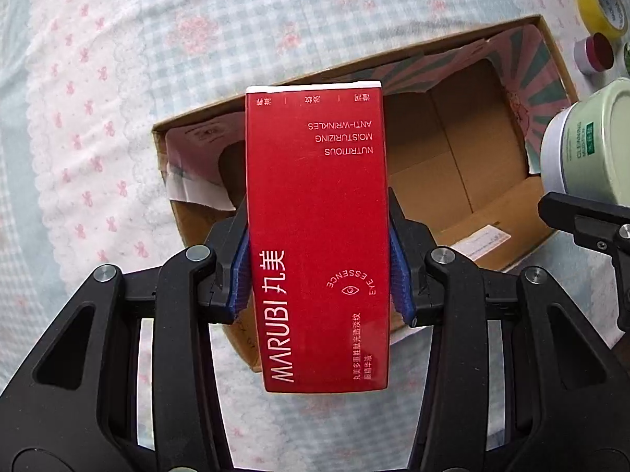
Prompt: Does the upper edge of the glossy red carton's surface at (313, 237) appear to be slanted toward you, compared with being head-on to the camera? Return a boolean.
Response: true

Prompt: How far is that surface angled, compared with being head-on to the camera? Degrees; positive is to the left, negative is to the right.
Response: 2

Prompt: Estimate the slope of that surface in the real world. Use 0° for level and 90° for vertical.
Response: 5°

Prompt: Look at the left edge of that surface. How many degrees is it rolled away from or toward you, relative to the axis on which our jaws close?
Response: 1° away from me

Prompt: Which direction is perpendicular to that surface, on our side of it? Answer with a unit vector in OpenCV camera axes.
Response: (-0.03, 0.20, -0.98)

